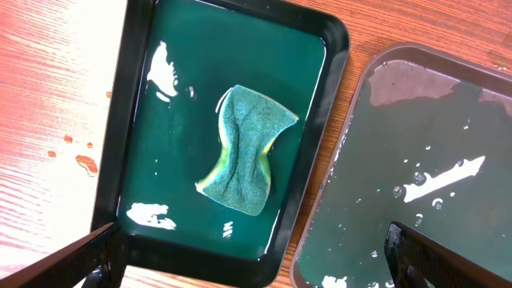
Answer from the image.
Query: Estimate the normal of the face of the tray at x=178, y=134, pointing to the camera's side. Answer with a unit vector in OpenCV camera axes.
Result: (0.04, 0.18, -0.98)
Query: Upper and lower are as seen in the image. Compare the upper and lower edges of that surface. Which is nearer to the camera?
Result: the upper edge
